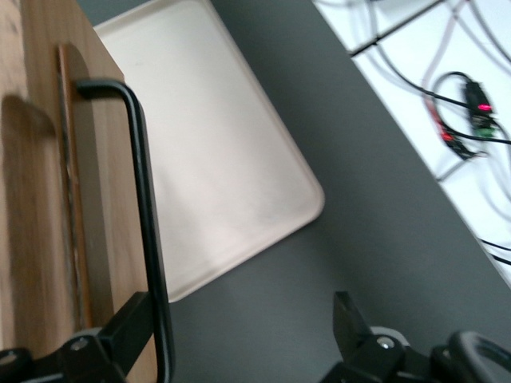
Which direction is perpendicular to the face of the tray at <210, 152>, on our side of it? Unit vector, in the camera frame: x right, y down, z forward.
x=0.07, y=-0.12, z=-0.99
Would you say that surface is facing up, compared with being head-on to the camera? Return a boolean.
True
